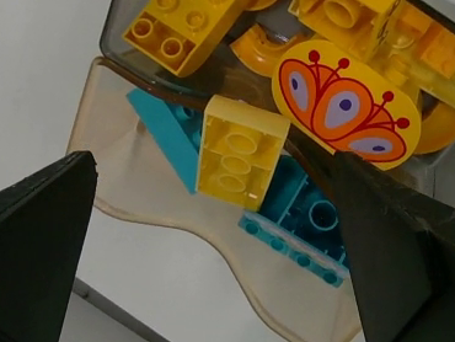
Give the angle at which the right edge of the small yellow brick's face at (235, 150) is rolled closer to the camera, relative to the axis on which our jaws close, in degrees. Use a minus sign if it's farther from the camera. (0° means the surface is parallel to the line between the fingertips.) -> 19
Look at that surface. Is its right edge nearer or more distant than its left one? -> nearer
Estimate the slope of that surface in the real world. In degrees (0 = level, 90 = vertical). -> 24°
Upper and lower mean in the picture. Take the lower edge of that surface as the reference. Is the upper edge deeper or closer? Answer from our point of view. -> closer
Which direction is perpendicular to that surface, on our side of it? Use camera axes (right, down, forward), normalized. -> x=-0.32, y=0.78, z=-0.54
